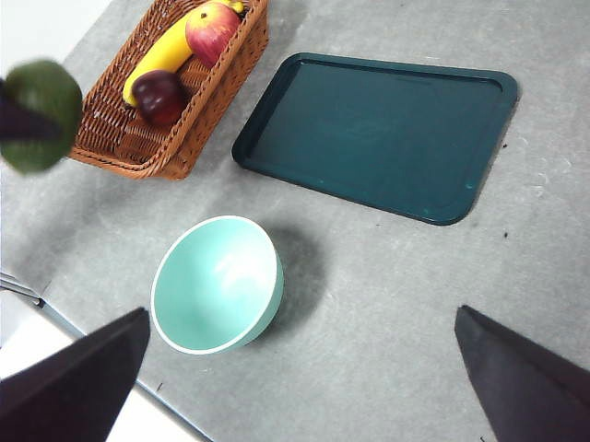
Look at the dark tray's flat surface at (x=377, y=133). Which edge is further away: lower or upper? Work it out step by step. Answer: Normal (right, down, forward): x=-0.38, y=-0.43, z=-0.82
Result: Upper.
